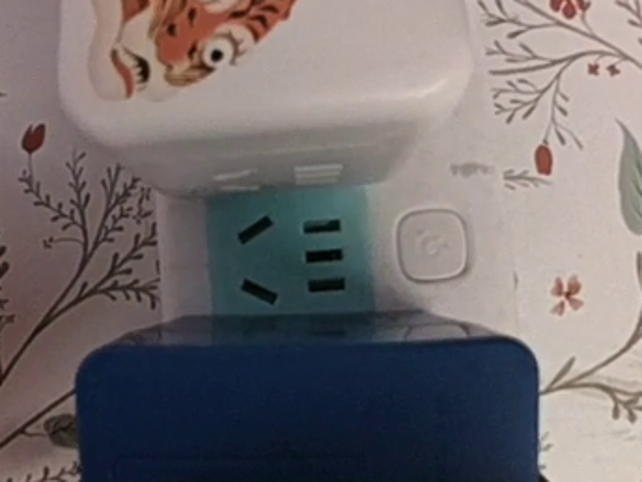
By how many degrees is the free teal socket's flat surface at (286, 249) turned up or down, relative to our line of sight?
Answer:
2 deg up.
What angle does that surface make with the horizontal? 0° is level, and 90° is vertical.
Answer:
1 deg.
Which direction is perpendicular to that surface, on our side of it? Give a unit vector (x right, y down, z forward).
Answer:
x=0.04, y=-0.05, z=-1.00
